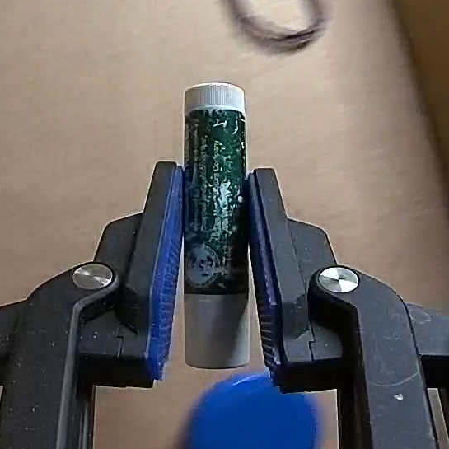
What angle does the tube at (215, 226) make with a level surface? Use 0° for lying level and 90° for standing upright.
6 degrees
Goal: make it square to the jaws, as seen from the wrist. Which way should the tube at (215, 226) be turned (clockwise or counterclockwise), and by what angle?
turn it clockwise by 1 degree
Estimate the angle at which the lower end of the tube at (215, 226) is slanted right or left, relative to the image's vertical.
right by 1 degree
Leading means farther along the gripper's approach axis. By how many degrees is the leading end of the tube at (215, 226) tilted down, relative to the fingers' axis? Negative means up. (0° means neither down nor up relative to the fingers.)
-52
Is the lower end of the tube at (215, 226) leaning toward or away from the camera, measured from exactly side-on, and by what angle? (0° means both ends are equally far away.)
toward the camera by 2 degrees
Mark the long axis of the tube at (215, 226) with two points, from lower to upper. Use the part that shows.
(218, 369) and (212, 82)
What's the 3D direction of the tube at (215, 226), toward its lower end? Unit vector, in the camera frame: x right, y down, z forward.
(0.02, 1.00, -0.04)
